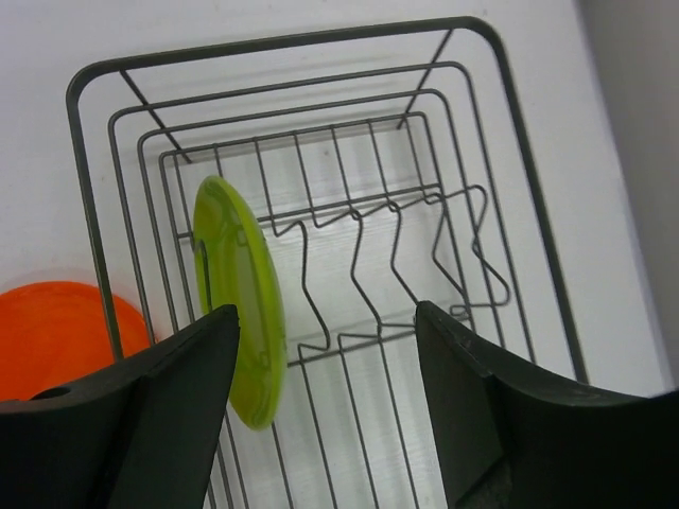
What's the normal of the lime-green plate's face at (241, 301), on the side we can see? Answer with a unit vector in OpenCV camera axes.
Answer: x=-0.83, y=0.15, z=-0.54
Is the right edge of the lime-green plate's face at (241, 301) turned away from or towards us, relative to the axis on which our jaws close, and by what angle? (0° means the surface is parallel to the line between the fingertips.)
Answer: towards by 55°
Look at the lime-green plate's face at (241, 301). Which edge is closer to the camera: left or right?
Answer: right
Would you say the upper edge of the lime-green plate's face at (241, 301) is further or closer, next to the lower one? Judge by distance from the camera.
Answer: closer
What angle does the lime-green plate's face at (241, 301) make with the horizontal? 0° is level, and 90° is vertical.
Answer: 67°
